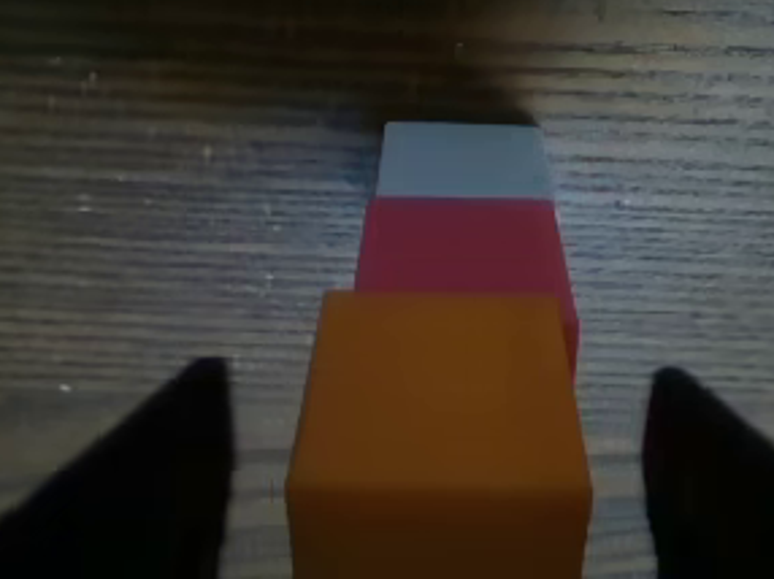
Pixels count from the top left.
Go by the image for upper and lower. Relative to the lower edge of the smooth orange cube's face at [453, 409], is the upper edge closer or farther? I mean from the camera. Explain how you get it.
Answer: Normal (right, down, forward): [-0.04, -0.75, -0.66]
Result: farther
